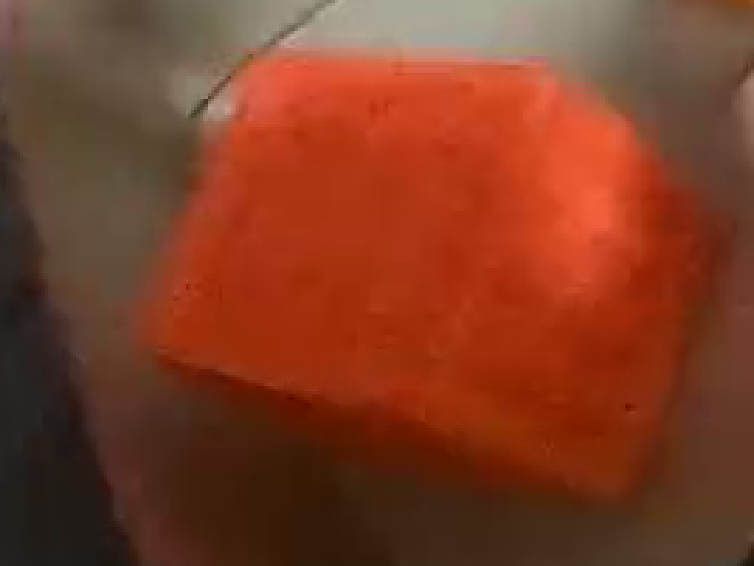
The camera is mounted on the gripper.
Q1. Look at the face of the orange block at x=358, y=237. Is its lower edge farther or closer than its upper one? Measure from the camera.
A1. closer

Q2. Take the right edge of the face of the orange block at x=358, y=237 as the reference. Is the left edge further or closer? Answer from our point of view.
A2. further

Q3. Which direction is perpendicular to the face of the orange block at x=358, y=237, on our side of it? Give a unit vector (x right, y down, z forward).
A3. [-0.56, -0.36, -0.75]

